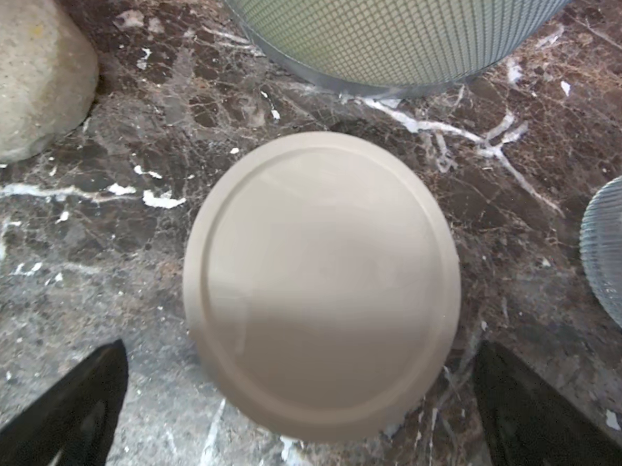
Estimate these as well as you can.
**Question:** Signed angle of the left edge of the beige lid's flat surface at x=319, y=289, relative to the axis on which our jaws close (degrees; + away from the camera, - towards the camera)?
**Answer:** -3

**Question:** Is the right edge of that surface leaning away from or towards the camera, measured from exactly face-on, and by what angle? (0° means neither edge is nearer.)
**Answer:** away by 6°

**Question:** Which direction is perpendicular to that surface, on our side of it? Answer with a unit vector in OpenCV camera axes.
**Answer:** (0.08, -0.07, -0.99)

